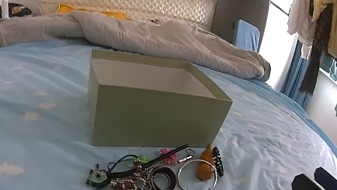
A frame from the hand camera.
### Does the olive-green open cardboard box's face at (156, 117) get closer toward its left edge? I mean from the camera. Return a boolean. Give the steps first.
Normal (right, down, forward): [0.36, 0.47, -0.80]
Result: true

